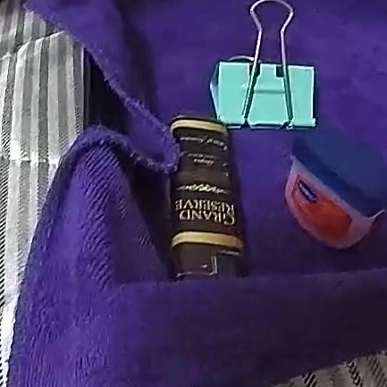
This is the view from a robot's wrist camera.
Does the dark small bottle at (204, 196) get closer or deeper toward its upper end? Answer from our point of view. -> Deeper.
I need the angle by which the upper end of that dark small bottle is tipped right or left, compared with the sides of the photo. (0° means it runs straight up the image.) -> 3° left.
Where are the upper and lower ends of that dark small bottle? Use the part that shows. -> (201, 114) and (208, 277)
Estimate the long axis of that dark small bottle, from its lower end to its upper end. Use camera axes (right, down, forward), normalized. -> x=-0.02, y=-0.74, z=0.68
